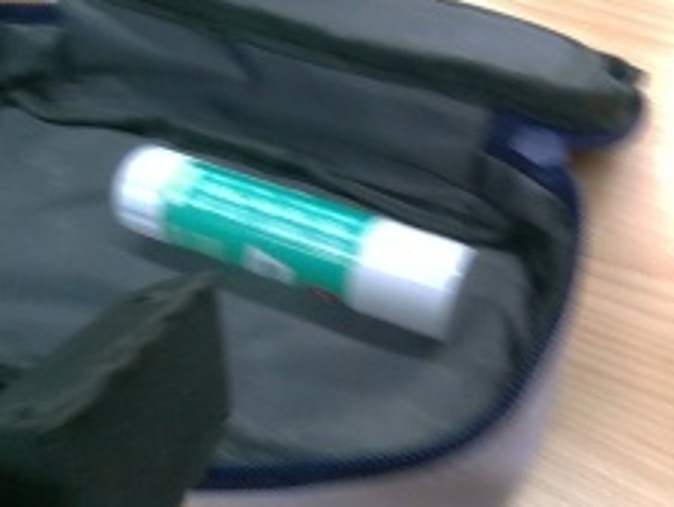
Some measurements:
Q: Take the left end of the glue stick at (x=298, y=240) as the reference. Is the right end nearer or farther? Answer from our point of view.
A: nearer
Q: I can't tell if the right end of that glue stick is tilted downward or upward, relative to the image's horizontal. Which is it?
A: down
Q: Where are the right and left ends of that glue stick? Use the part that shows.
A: (x=460, y=298) and (x=116, y=175)
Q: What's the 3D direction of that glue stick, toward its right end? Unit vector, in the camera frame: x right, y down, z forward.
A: (0.87, 0.32, -0.37)
